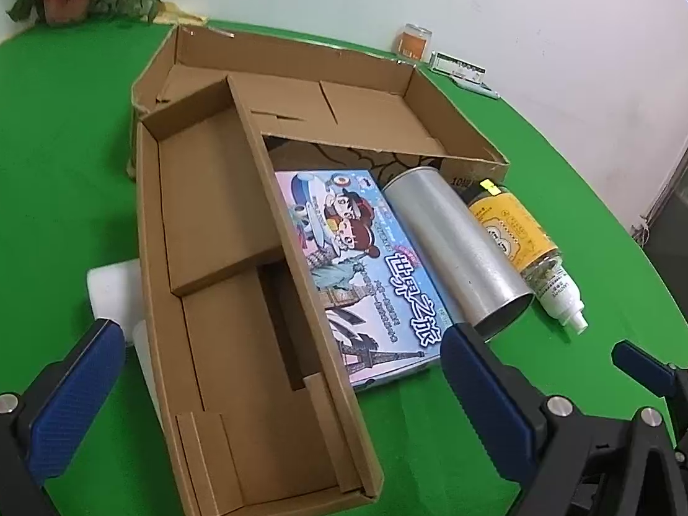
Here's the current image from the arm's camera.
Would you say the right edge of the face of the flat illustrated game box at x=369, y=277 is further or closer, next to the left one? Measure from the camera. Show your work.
Normal (right, down, forward): x=0.34, y=-0.58, z=-0.74
Result: Further

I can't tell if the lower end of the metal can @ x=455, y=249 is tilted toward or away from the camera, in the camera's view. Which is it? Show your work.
Ends: lower x=505, y=326; upper x=400, y=173
Axis, upper to lower (right, down, forward): x=0.39, y=0.77, z=-0.50
Result: Toward

